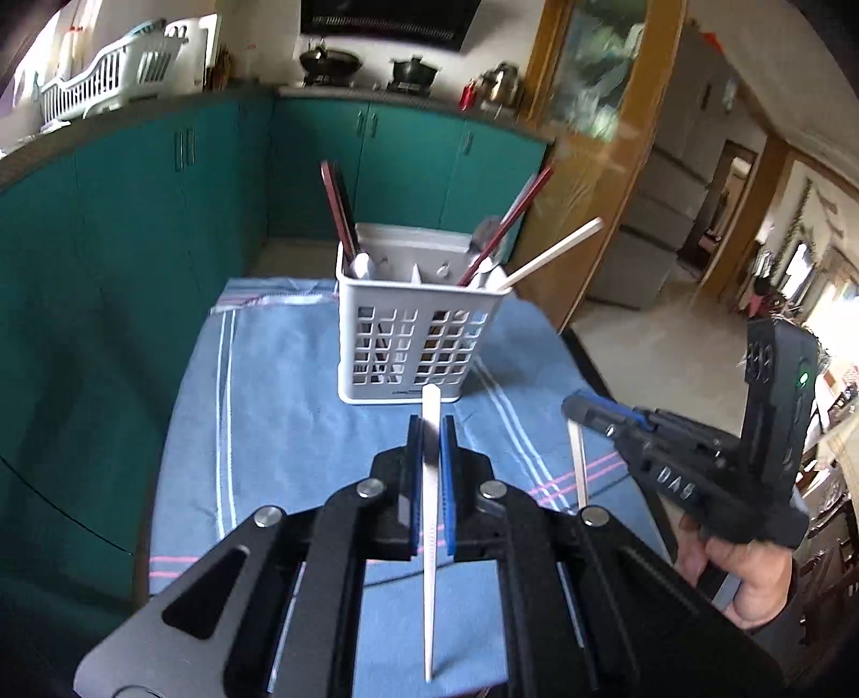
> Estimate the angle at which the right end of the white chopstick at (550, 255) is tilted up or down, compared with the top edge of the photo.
33° up
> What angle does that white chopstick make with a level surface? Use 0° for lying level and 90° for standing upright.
59°
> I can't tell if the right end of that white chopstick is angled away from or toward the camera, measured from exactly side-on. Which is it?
Toward
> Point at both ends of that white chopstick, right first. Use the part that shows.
(603, 221) and (496, 290)
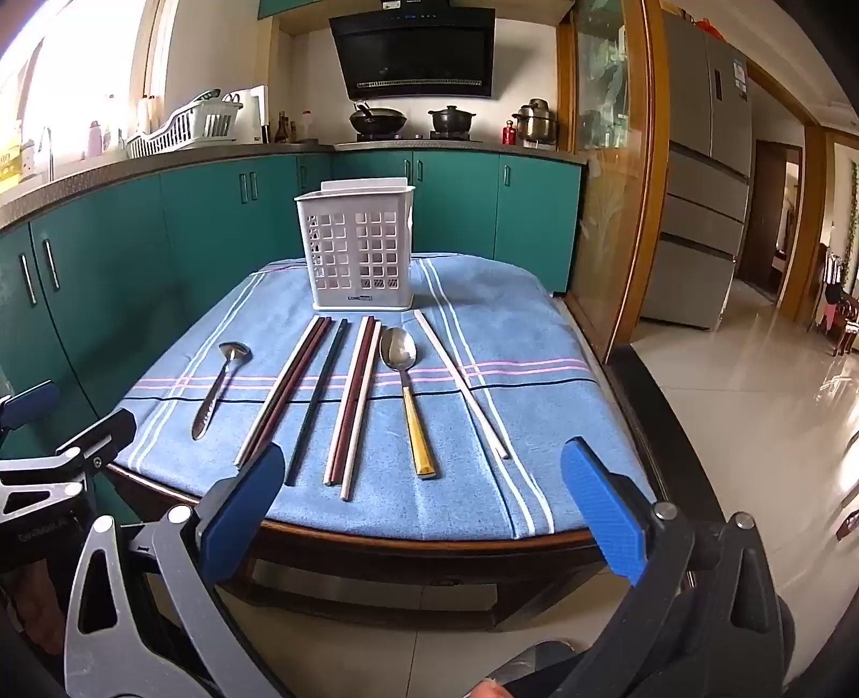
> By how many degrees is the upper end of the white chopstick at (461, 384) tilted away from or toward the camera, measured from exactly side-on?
49° away
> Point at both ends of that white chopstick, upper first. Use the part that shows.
(415, 309) and (505, 459)
